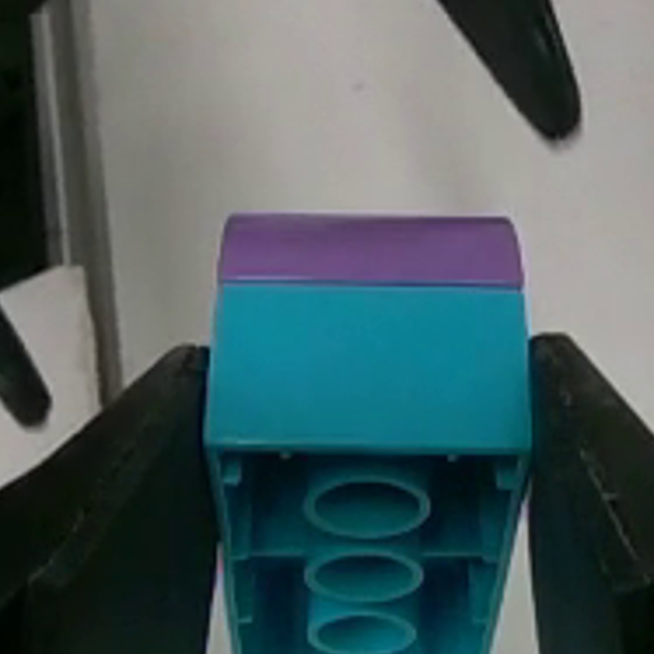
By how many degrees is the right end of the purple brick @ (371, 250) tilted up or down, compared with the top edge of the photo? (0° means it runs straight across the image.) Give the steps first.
Ends: right (523, 252); left (218, 248)
Result: down by 1 degree
